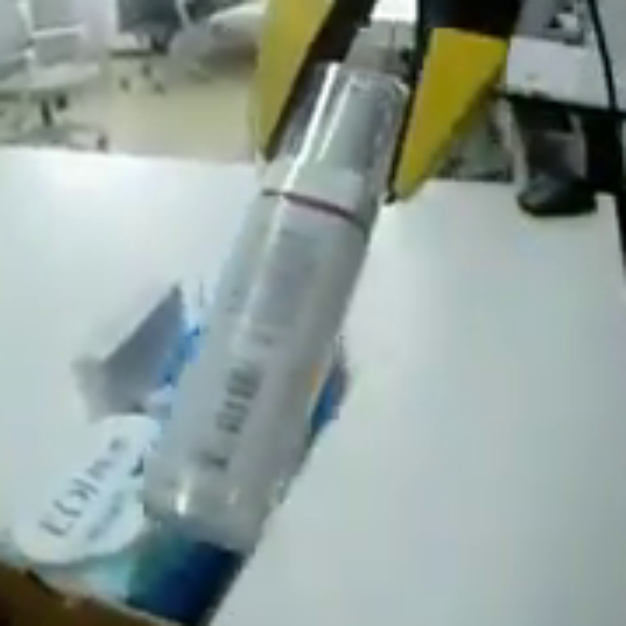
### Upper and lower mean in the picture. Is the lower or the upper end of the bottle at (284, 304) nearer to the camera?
the lower end

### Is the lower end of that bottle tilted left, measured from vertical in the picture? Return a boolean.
true

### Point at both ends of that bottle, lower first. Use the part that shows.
(204, 541) and (364, 66)

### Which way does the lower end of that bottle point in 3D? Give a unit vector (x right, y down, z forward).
[-0.30, 0.93, -0.22]

